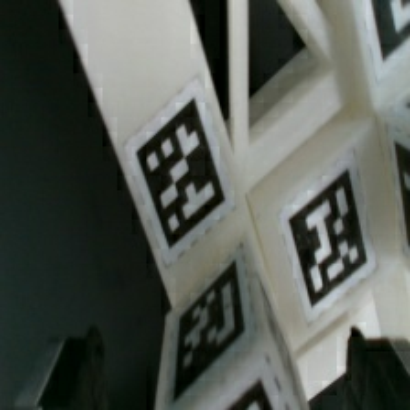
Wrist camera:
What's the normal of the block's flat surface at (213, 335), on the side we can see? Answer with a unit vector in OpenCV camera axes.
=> [-0.52, -0.80, -0.29]
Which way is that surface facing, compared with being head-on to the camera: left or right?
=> Left.
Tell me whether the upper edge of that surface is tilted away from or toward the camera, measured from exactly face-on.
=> Away.
